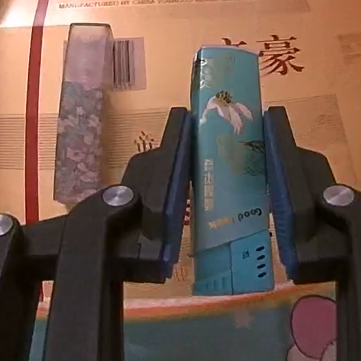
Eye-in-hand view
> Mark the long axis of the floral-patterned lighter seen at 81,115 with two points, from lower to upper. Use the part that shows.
75,209 and 93,22
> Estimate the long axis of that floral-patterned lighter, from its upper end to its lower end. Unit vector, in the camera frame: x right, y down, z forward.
x=0.01, y=0.99, z=-0.17
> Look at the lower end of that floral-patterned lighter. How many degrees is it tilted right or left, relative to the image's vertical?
Left by 5 deg.
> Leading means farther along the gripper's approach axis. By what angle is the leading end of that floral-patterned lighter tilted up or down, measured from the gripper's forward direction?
Up by 42 deg.
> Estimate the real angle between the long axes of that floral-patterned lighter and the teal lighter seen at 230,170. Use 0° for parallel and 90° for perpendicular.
1 deg.
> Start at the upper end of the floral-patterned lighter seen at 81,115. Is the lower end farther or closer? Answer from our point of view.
Closer.
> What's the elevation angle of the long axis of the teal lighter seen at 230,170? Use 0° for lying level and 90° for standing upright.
5 deg.
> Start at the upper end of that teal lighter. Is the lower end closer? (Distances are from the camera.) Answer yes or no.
Yes.
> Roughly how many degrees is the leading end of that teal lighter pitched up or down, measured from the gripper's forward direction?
Up by 41 deg.
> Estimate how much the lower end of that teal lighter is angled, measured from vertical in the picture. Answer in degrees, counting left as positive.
-3
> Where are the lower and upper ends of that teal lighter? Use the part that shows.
236,295 and 225,45
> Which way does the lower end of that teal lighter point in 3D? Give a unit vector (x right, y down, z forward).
x=0.00, y=0.98, z=-0.18
